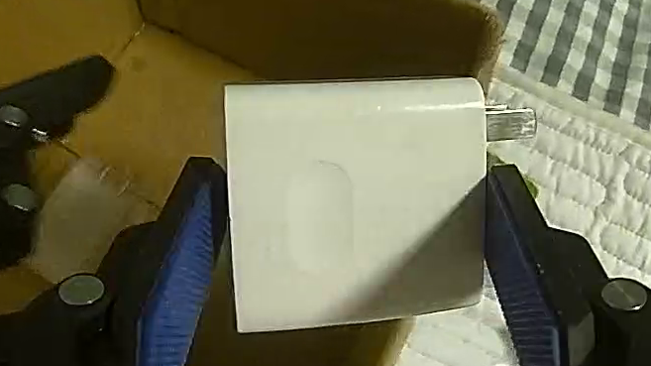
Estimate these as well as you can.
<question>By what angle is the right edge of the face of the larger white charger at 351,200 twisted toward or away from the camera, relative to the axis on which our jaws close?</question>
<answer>away from the camera by 4°</answer>
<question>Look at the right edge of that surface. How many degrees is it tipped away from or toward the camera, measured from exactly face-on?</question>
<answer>away from the camera by 4°</answer>
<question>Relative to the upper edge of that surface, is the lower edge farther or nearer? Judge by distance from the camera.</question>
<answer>farther</answer>
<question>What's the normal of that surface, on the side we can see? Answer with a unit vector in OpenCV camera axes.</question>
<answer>x=0.03, y=0.15, z=-0.99</answer>
